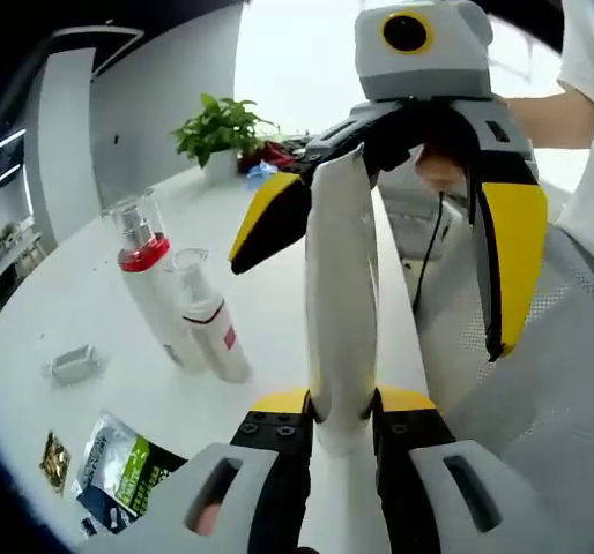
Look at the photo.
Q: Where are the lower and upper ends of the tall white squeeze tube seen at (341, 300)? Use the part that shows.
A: (345, 454) and (334, 146)
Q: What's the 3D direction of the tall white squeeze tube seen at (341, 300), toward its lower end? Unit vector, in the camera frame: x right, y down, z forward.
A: (0.08, 0.96, 0.25)
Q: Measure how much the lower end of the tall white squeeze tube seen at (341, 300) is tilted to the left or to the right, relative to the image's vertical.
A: 2 degrees to the right
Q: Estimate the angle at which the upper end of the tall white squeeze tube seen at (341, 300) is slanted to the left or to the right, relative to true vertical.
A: 7 degrees to the left
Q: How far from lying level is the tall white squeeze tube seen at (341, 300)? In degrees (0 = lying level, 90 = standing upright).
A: 69 degrees
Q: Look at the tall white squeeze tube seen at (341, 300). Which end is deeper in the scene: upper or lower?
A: the lower end
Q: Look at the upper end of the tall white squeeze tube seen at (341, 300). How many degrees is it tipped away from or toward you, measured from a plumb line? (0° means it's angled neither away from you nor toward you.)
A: 20 degrees away from me
